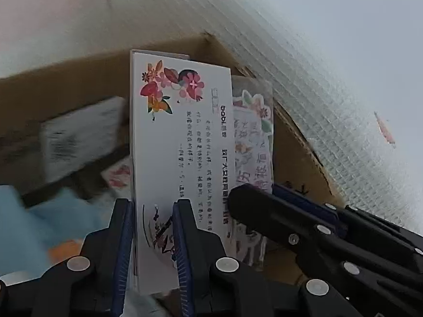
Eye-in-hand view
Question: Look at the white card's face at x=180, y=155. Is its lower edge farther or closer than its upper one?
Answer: closer

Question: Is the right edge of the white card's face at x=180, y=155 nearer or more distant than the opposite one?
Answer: more distant

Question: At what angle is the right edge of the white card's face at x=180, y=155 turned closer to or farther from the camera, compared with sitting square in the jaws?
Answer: farther by 23°

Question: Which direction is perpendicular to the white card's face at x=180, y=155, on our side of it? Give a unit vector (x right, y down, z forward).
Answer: [0.55, -0.12, -0.82]

